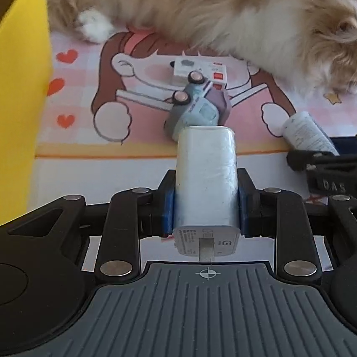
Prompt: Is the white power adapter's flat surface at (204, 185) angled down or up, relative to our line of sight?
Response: up

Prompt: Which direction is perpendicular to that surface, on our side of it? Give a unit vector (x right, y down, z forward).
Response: x=-0.09, y=-0.52, z=-0.85

